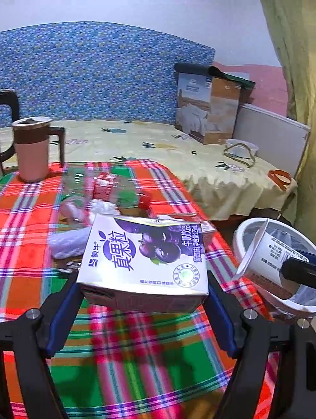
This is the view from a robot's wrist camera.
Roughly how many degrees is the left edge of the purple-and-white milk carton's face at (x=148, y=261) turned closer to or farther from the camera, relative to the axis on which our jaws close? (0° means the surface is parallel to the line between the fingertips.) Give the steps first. Normal (right, down, forward): [0.12, -0.69, -0.71]
Line between the fingertips: [1.00, 0.01, 0.10]
Result: Closer by 2°
